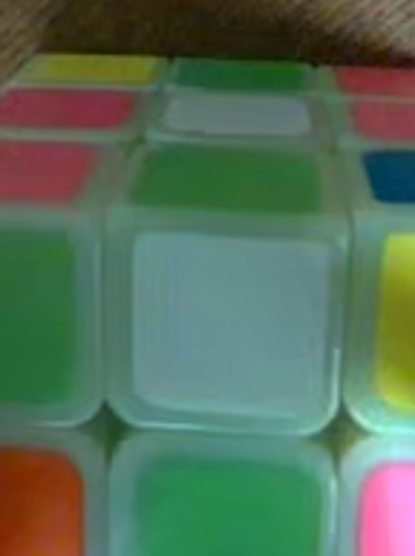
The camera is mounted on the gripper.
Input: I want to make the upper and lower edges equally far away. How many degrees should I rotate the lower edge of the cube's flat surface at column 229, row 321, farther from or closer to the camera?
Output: Turn it closer to the camera by 25 deg
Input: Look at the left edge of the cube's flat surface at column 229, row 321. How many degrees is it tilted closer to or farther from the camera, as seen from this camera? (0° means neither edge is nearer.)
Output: Farther from the camera by 1 deg
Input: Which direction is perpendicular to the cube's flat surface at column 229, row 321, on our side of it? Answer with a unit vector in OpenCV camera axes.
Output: (-0.04, 0.39, -0.92)
